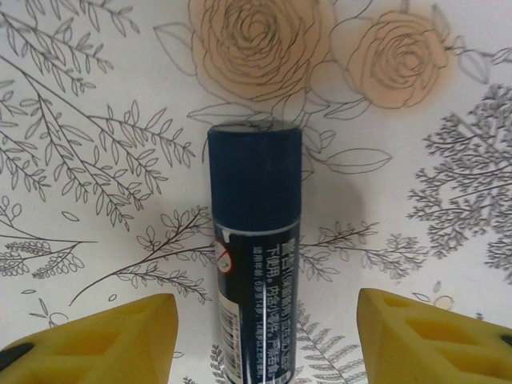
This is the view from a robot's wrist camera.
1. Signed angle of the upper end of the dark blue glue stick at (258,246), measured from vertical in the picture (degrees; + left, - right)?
0
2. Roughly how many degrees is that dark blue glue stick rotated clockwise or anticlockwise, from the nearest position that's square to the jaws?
1° clockwise
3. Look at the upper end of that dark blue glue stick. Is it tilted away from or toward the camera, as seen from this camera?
toward
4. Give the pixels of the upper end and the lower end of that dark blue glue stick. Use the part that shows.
(258,125) and (259,383)
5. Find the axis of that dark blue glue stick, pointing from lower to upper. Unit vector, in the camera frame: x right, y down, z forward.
x=-0.01, y=-0.95, z=-0.30
